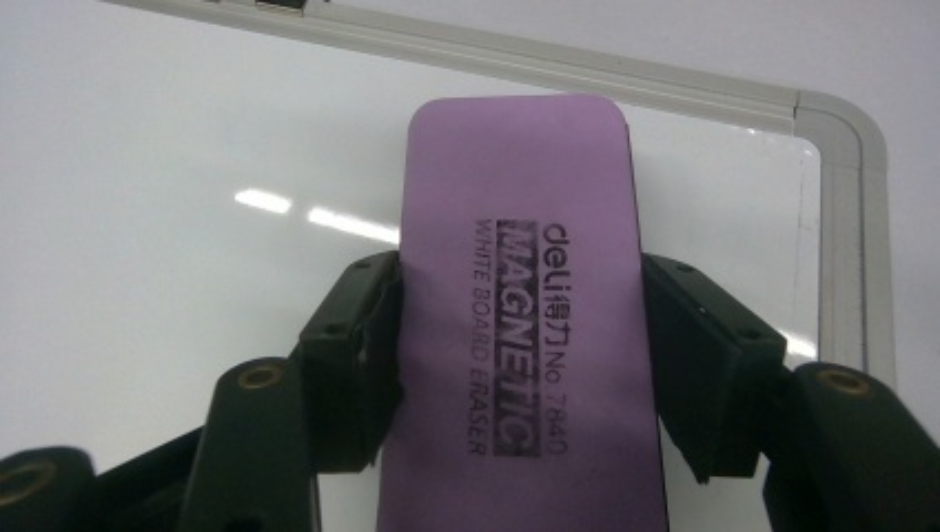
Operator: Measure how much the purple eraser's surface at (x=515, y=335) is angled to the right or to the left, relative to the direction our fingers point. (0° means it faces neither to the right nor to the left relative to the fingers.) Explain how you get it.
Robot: Normal (right, down, forward): x=-0.08, y=-0.26, z=-0.96
Fingers: x=-0.01, y=-0.31, z=0.95
Result: 6° to the left
